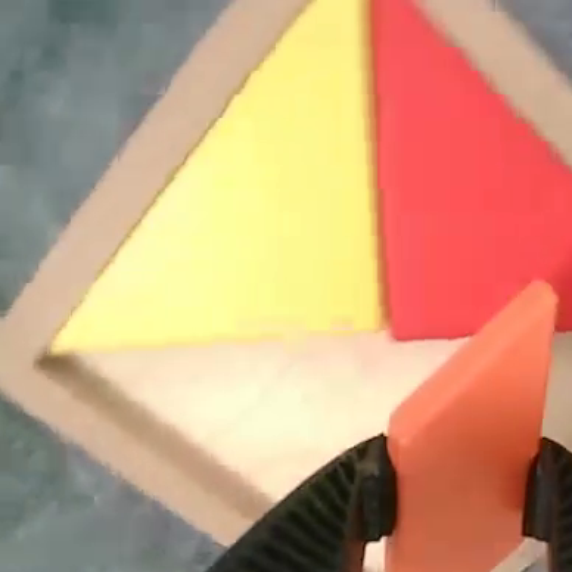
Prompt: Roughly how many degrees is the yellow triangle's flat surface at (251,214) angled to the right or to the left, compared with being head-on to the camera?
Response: 16° left

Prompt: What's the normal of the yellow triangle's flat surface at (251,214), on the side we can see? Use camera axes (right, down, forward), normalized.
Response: [-0.23, 0.19, -0.96]

